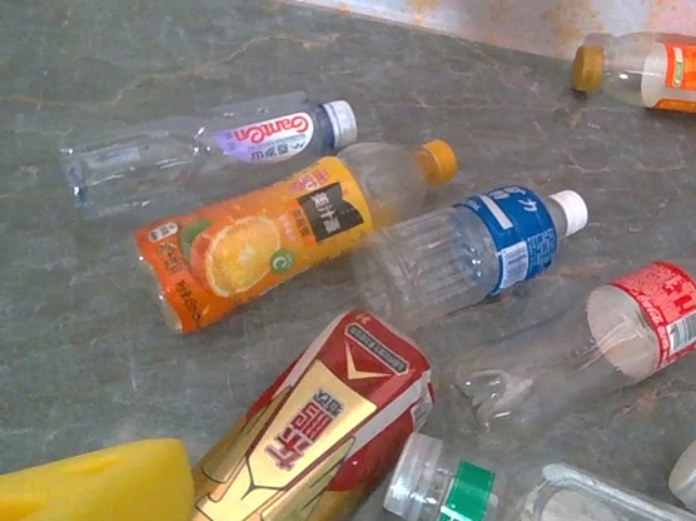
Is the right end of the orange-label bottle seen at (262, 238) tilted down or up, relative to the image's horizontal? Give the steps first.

Ends: right (361, 189); left (153, 292)
Result: Up.

